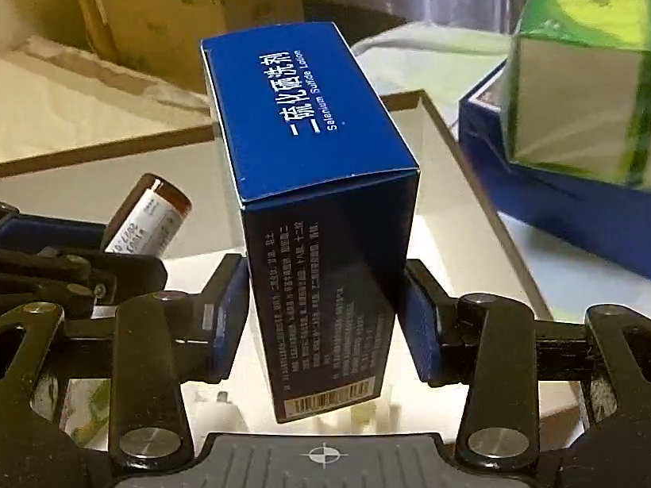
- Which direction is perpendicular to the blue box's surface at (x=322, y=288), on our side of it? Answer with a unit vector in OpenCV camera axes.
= (0.27, 0.71, -0.65)
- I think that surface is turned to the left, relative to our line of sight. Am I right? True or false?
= false
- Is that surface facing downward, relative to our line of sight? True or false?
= true
